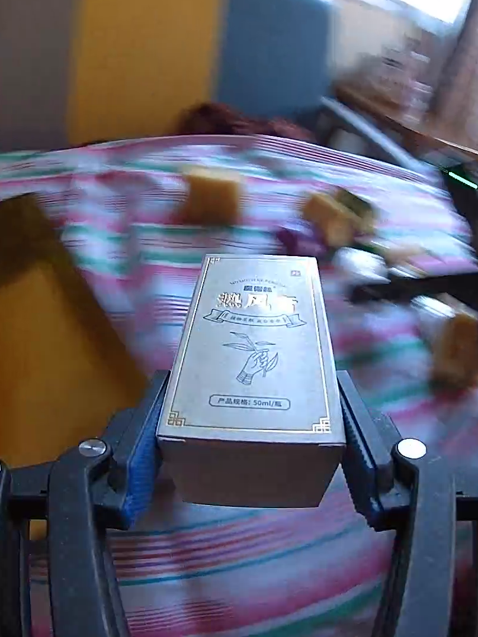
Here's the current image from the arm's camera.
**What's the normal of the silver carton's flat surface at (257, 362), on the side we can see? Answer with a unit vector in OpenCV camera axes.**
x=-0.02, y=-0.69, z=-0.72

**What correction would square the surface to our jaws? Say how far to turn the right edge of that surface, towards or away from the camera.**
Turn it 1° away from the camera

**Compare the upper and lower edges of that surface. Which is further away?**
Upper

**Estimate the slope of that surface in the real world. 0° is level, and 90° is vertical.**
12°

